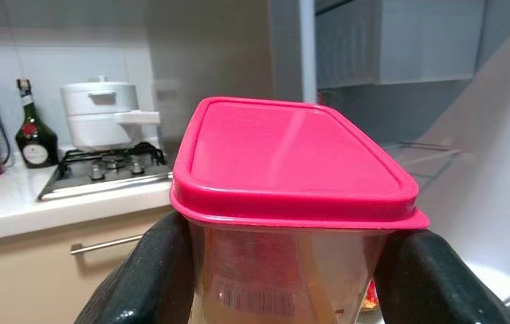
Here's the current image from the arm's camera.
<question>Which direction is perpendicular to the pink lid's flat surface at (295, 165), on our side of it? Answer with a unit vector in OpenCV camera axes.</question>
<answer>x=0.08, y=-0.93, z=-0.35</answer>
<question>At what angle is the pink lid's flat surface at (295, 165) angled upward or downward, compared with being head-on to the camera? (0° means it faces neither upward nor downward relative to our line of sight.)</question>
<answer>69° upward</answer>
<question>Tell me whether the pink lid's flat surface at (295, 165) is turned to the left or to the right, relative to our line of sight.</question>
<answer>to the right</answer>
